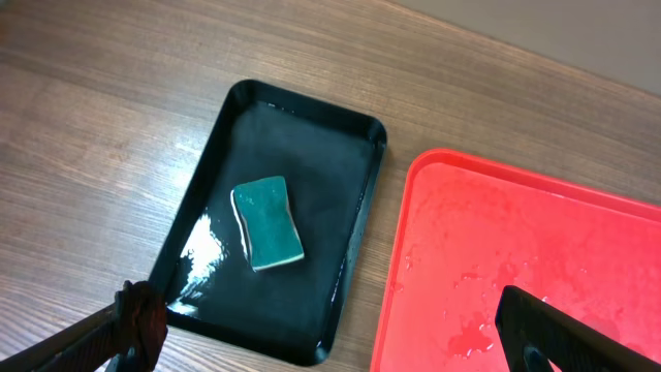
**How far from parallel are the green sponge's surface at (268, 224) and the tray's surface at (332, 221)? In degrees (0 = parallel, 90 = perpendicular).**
1°.

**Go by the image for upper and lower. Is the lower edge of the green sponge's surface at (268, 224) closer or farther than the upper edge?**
Closer.

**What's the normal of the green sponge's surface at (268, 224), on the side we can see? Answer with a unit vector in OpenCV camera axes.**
x=0.09, y=-0.27, z=-0.96

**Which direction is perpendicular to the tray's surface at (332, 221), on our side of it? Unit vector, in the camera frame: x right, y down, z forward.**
x=0.09, y=-0.26, z=-0.96

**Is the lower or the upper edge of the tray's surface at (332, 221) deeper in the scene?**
Upper.

